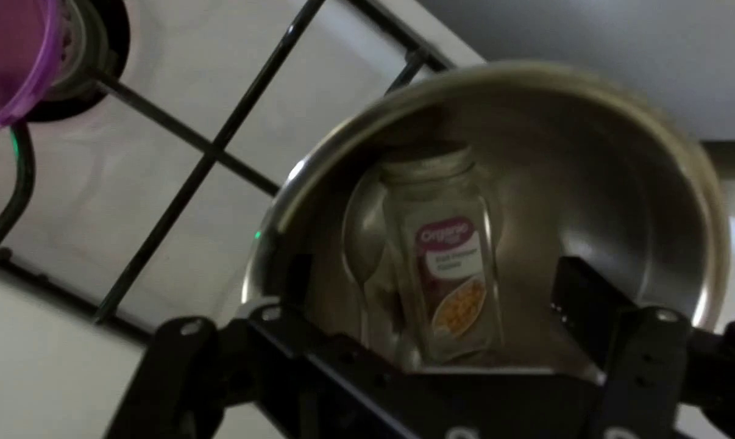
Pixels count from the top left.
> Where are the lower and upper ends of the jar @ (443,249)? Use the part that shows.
(461,360) and (425,142)
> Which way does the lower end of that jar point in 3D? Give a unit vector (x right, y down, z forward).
(0.19, 0.95, 0.23)
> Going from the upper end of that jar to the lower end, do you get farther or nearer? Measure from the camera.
Farther.
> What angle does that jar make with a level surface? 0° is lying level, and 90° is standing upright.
1 degree.
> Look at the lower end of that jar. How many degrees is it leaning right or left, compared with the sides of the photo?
9 degrees right.
